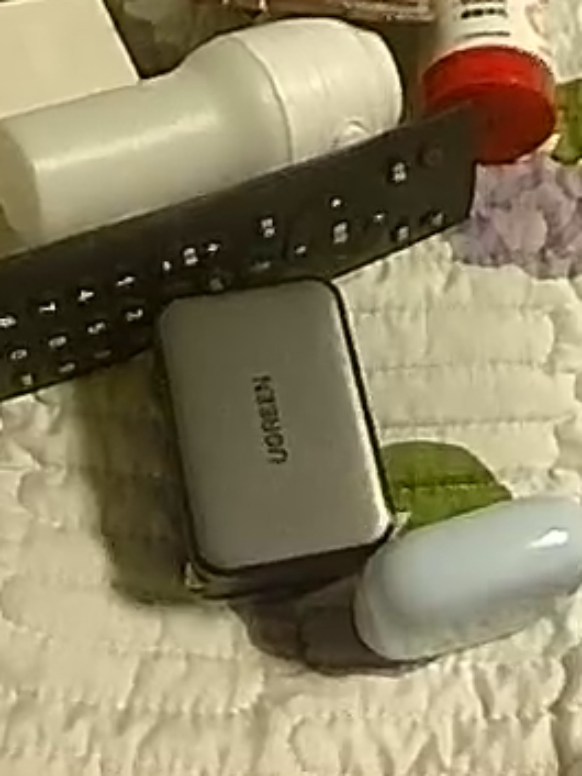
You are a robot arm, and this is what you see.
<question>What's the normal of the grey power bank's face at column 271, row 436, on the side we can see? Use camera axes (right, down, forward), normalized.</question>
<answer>[0.07, -0.29, -0.95]</answer>
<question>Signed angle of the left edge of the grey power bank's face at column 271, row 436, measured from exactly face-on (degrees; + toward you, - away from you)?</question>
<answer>4</answer>
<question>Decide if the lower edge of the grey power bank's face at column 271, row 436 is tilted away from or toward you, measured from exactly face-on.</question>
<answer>Toward</answer>
